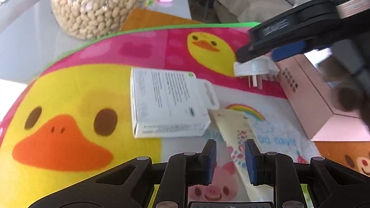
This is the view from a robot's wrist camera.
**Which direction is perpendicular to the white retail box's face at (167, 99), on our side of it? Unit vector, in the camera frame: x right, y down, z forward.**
(0.27, -0.64, -0.72)

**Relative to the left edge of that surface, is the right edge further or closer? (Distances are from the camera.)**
Further

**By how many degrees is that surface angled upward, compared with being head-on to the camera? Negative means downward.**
42

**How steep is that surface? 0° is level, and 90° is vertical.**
4 degrees

